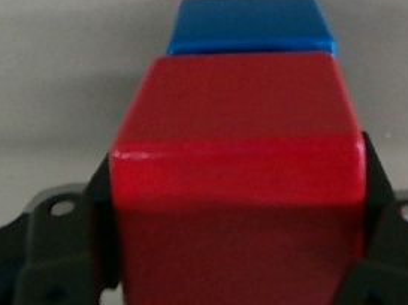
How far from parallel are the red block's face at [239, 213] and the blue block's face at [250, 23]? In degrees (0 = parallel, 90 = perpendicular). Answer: 86 degrees.
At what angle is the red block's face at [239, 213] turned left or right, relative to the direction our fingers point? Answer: 2 degrees right.
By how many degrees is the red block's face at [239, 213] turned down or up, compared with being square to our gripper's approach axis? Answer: 4 degrees down.
